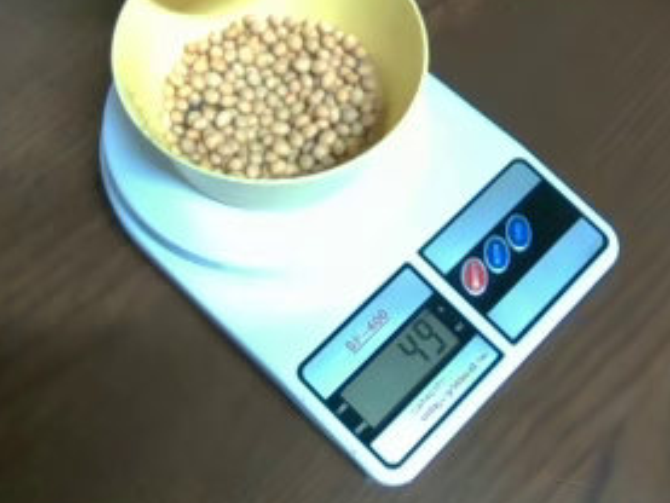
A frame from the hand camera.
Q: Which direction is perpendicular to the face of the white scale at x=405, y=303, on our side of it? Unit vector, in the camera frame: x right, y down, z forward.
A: [0.12, -0.36, -0.93]
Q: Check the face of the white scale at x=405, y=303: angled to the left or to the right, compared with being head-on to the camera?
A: Right.
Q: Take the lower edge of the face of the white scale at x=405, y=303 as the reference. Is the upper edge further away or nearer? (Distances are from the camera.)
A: Further away.
